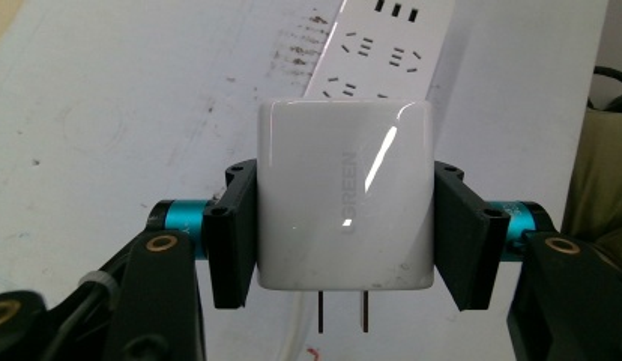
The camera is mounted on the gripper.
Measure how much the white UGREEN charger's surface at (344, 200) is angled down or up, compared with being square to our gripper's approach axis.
up by 19°
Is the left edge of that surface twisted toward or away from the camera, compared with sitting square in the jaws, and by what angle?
away from the camera by 1°
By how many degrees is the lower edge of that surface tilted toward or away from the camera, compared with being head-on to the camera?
away from the camera by 3°
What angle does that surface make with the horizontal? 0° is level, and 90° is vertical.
13°
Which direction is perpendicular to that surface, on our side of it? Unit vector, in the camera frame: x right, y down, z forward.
[-0.01, -0.01, -1.00]
